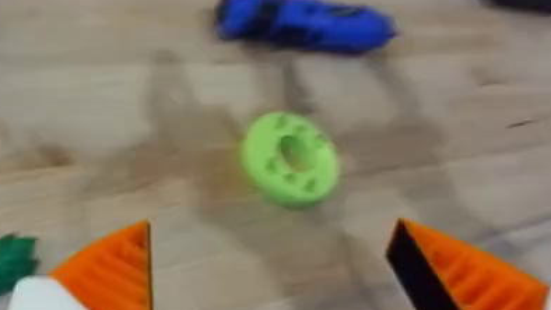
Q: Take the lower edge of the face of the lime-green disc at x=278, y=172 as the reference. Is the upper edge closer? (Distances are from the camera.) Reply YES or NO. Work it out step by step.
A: Normal (right, down, forward): (0.52, -0.49, -0.70)
Result: NO
